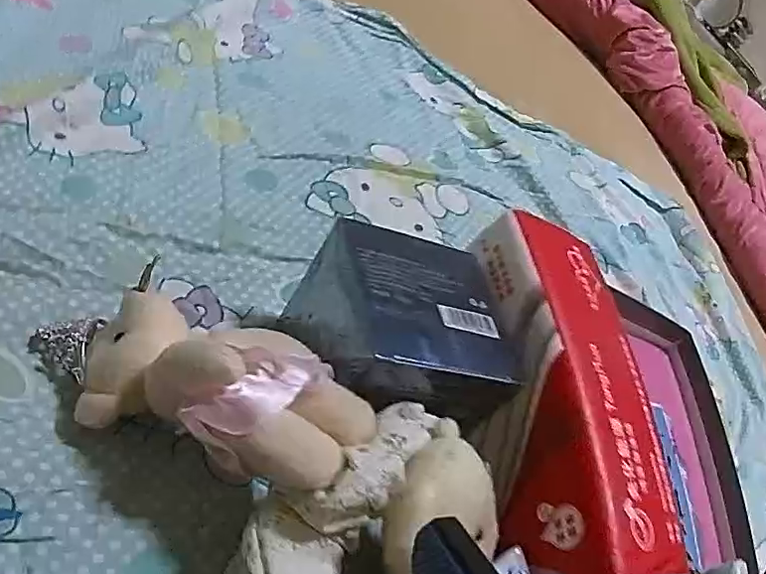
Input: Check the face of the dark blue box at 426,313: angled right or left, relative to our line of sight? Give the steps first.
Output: Normal (right, down, forward): (0.49, -0.63, -0.60)
Result: Right
